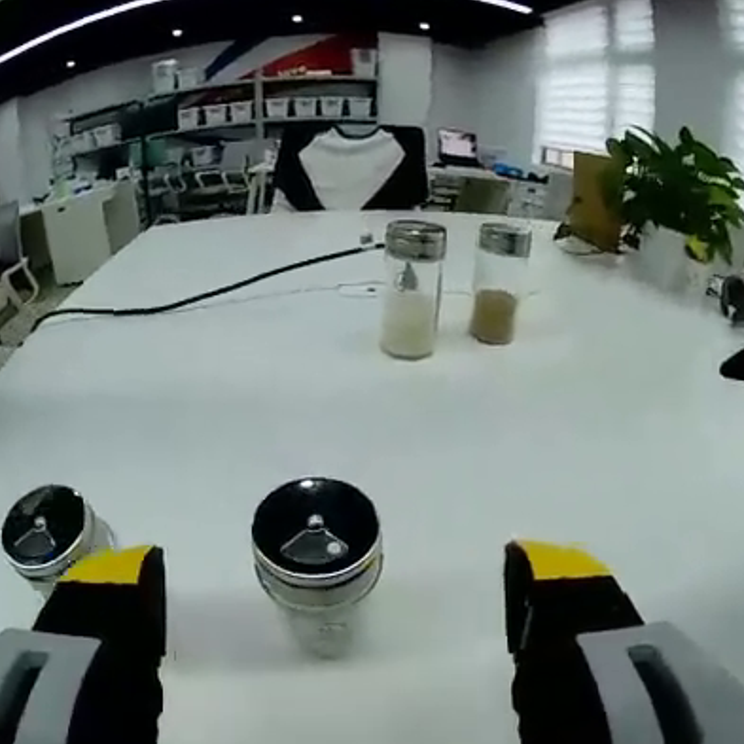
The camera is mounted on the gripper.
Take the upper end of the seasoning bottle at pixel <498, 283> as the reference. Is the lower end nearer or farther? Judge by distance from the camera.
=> farther
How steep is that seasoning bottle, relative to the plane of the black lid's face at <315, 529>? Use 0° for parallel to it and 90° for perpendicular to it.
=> 86 degrees
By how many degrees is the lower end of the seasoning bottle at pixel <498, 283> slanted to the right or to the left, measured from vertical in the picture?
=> 7 degrees to the left
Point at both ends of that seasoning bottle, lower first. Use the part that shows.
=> <490, 344> and <504, 223>
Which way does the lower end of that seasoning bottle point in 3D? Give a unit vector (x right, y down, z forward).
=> x=0.00, y=0.84, z=0.54
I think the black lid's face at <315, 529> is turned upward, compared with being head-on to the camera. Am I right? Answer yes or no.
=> yes
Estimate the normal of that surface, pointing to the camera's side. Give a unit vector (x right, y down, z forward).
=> x=0.07, y=-0.83, z=-0.56
